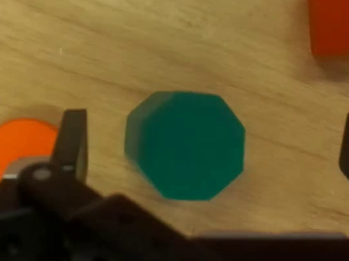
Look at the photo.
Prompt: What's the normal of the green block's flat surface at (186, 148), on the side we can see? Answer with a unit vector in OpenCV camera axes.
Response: x=0.22, y=0.13, z=-0.97

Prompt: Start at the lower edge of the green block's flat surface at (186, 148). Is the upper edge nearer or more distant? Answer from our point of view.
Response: nearer

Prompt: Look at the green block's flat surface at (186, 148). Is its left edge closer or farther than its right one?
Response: closer

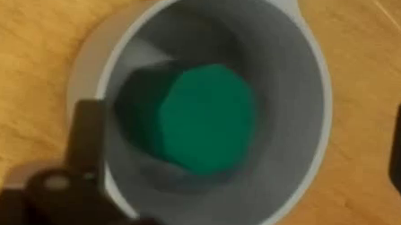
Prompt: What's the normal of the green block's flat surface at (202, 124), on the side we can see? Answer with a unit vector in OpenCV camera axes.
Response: x=0.34, y=0.18, z=-0.92

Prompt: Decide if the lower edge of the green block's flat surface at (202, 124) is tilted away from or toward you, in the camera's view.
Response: away

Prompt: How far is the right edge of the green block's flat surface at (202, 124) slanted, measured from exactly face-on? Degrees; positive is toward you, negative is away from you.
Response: -20

